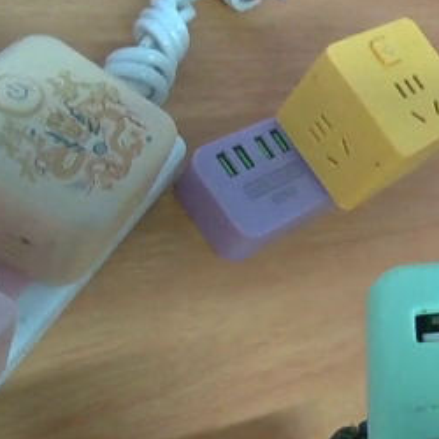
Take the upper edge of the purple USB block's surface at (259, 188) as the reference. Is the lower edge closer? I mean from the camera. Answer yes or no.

yes

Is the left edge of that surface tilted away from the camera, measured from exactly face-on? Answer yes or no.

no

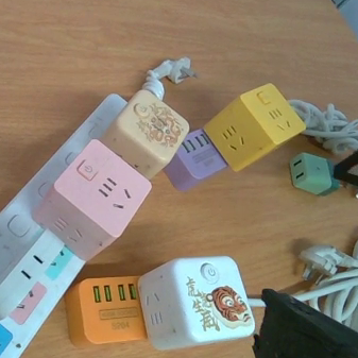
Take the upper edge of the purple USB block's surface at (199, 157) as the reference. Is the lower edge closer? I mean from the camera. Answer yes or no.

yes

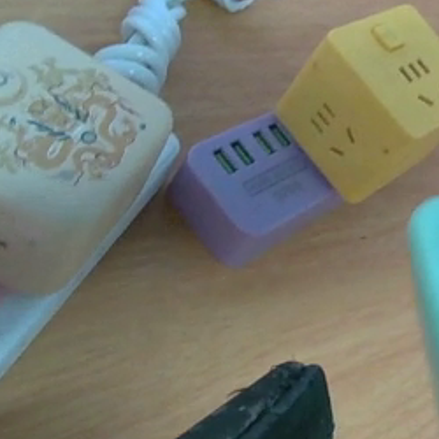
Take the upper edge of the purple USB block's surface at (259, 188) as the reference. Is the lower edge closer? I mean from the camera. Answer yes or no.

yes

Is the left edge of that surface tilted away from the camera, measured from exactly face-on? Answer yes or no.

no

